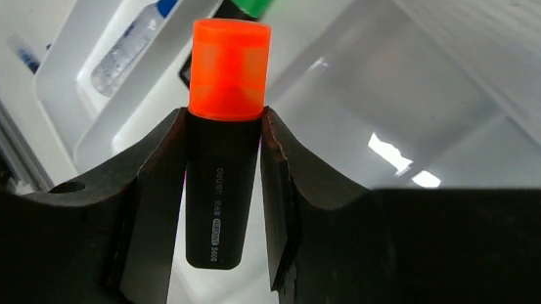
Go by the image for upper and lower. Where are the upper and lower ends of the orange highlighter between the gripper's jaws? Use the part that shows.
(230, 19) and (215, 268)
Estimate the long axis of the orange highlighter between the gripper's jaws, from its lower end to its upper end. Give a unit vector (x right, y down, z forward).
(0.10, -0.89, -0.45)
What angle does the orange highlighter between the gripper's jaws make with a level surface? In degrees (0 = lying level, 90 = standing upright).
9°
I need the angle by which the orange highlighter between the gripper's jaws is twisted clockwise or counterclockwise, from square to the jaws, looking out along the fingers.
4° clockwise
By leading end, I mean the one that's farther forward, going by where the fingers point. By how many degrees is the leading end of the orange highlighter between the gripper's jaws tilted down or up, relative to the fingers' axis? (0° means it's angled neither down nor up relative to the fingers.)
55° up
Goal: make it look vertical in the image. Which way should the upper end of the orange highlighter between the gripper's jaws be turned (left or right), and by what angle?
turn it 4° left
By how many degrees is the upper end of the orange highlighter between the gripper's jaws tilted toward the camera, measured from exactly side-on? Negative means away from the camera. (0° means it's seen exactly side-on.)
28
